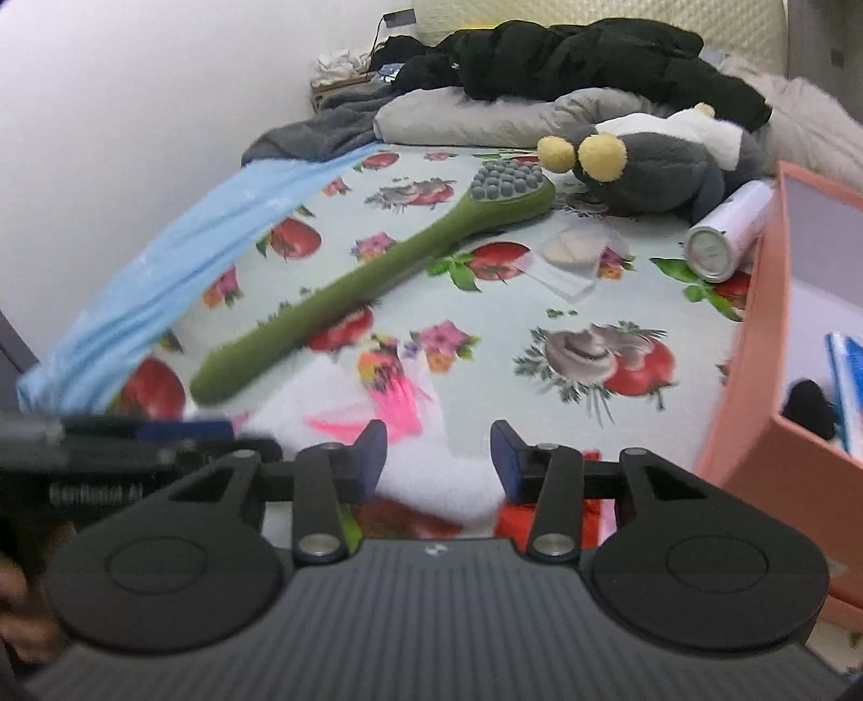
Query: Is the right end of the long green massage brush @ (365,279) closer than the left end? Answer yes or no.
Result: No.
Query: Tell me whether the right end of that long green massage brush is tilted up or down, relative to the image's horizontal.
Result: Up.
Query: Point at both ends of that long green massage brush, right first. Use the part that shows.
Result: (546,173) and (194,399)
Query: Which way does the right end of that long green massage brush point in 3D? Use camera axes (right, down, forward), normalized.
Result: [0.75, -0.57, 0.34]
